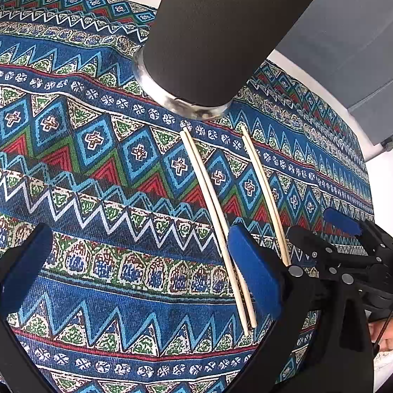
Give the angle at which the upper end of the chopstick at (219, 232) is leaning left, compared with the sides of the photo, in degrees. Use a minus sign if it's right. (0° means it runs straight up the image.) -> 18
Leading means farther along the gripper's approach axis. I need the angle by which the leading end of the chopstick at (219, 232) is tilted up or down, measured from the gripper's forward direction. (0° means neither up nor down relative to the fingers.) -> 57 deg up
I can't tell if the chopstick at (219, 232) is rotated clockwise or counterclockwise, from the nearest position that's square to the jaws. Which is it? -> Counterclockwise
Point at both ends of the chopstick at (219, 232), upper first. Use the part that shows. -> (181, 130) and (246, 335)
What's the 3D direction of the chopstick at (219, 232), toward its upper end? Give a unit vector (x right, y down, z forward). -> (-0.34, -0.94, 0.07)
